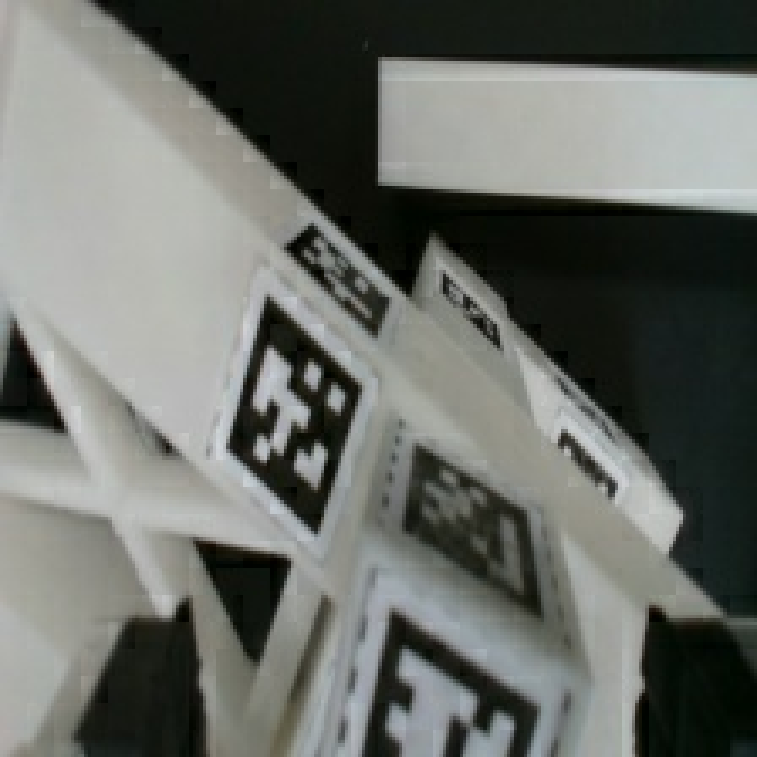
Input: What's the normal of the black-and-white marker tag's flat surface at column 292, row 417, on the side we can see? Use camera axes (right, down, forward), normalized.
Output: x=-0.14, y=0.26, z=-0.95
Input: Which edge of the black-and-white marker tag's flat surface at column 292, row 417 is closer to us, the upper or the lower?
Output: Upper.
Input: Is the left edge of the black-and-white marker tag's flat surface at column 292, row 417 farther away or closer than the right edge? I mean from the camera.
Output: Farther away.
